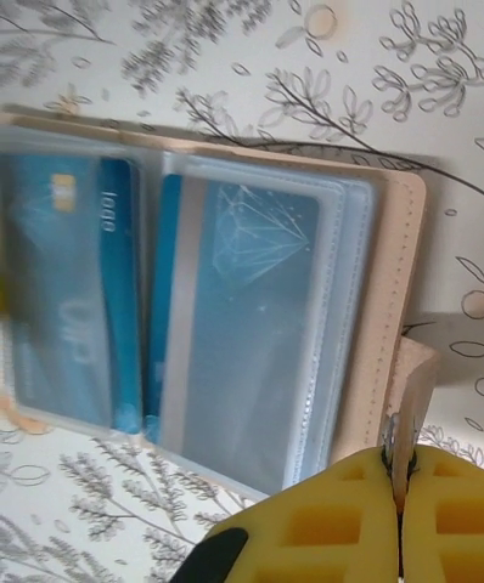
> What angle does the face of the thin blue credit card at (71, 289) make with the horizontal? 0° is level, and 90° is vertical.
3°
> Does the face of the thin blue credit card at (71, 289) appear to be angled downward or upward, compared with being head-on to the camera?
downward
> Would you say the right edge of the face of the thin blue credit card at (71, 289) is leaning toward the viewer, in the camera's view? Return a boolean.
true
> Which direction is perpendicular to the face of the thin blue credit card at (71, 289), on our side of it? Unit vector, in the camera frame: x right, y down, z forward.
[-0.57, 0.16, -0.81]
